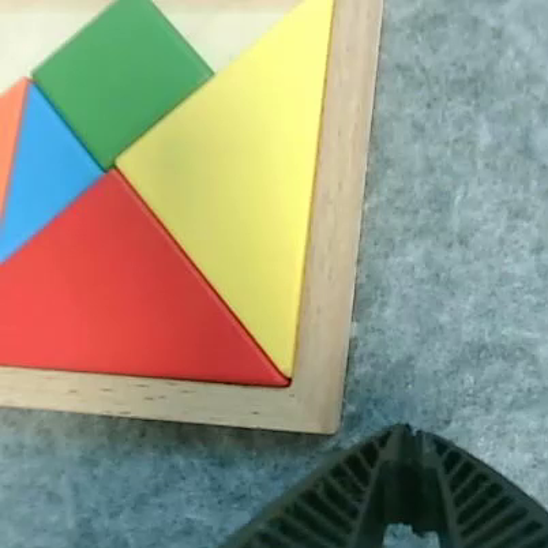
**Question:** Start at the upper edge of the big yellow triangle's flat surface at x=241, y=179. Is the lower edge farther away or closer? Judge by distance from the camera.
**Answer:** Closer.

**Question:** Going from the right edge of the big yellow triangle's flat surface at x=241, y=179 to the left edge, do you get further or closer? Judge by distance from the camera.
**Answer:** Further.

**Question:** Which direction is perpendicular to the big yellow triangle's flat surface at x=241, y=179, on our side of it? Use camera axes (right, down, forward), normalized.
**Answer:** x=-0.34, y=-0.23, z=-0.91

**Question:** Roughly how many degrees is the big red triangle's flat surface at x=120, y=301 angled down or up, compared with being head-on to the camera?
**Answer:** Up by 12°.

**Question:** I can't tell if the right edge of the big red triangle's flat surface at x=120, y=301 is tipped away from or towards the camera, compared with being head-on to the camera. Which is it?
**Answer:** Towards.

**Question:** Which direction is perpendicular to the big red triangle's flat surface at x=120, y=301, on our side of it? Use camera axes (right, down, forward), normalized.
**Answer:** x=-0.37, y=-0.22, z=-0.90

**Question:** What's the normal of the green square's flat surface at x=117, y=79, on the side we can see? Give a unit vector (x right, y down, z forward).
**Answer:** x=-0.34, y=-0.25, z=-0.91

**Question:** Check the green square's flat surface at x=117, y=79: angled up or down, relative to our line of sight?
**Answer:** Up.

